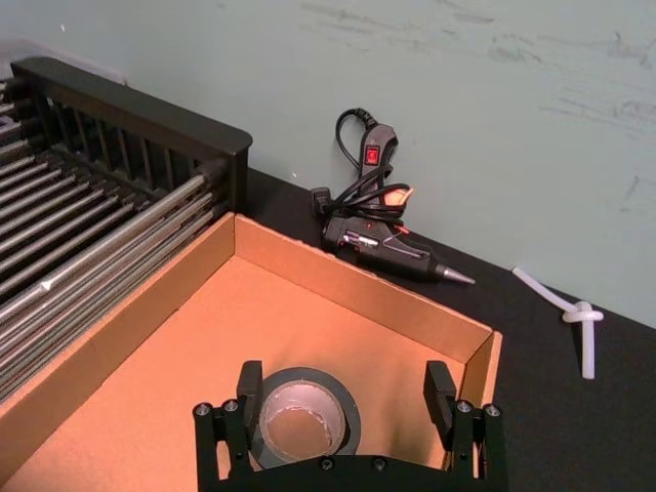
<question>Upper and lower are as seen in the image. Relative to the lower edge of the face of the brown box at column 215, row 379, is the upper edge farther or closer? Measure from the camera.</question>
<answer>Farther</answer>
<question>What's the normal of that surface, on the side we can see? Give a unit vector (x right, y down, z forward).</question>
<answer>(0.15, -0.74, -0.66)</answer>
